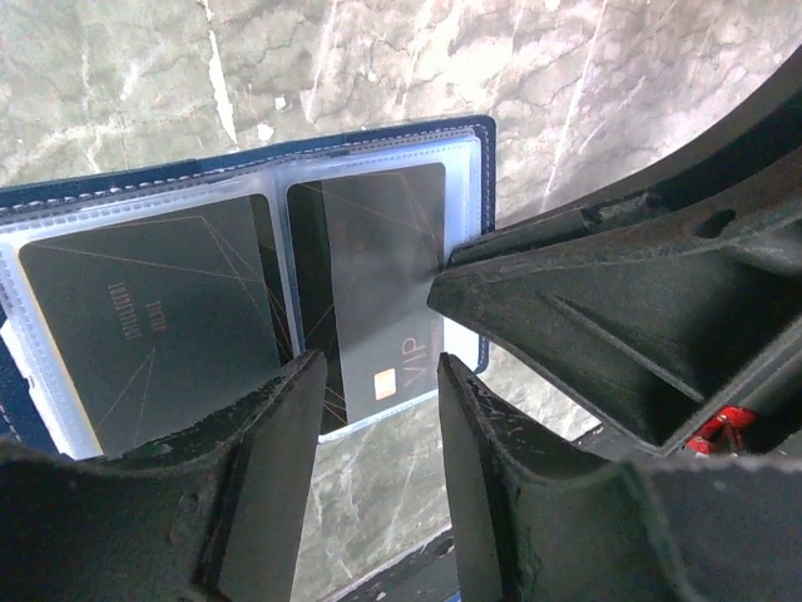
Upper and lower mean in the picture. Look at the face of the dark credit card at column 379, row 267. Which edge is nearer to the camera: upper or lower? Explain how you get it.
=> Normal (right, down, forward): [0.47, 0.36, -0.80]
Result: upper
